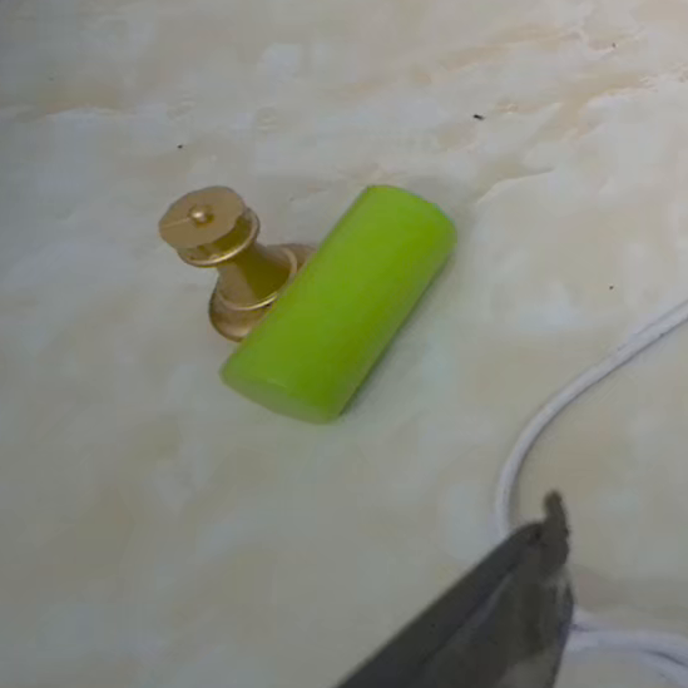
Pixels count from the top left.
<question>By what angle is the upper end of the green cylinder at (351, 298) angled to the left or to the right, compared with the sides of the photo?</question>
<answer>34° right</answer>
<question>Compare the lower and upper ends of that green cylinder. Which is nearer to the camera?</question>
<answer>lower</answer>
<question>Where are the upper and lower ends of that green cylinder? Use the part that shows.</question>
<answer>(418, 197) and (275, 411)</answer>
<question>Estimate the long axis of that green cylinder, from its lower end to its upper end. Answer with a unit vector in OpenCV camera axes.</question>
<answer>(0.45, -0.86, 0.23)</answer>
